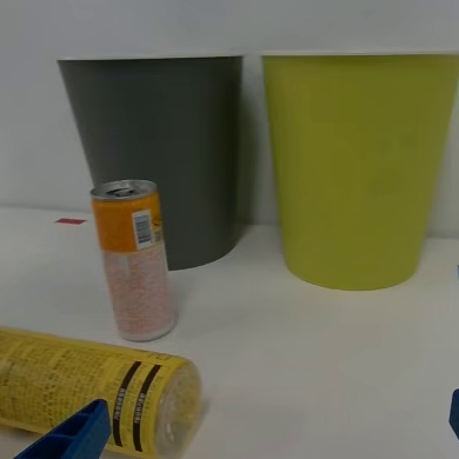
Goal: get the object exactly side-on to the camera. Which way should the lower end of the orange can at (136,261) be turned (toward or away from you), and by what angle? Turn it 25 degrees toward me
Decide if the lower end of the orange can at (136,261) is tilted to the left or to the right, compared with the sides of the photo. Right
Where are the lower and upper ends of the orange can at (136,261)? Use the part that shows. (150,339) and (122,180)
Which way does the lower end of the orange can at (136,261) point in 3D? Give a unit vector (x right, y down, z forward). [0.06, 0.93, 0.37]
